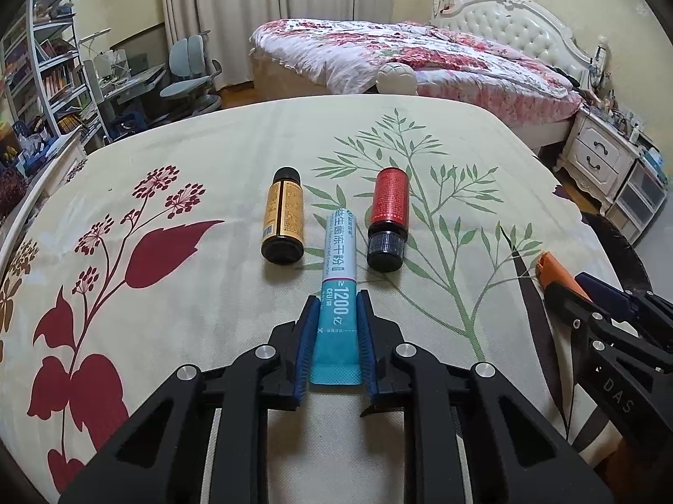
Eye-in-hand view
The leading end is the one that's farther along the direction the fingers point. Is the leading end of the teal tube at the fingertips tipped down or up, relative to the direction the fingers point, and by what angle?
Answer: 37 degrees up.
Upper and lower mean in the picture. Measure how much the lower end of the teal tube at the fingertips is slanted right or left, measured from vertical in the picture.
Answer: 3 degrees left.
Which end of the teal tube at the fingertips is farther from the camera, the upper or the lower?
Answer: Upper.
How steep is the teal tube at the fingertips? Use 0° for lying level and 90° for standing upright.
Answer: 2 degrees.
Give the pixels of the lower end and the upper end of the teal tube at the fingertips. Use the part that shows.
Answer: (x=334, y=385) and (x=344, y=208)
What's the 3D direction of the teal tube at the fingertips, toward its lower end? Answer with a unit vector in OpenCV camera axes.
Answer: (-0.06, 0.82, -0.57)
